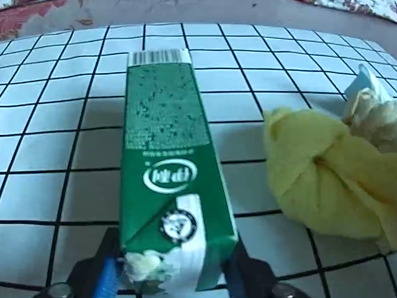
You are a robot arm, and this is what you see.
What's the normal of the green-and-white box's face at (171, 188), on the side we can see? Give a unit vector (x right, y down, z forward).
(0.03, -0.64, -0.77)
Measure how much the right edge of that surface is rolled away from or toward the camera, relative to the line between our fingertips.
4 degrees toward the camera
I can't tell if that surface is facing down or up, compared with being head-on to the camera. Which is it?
up
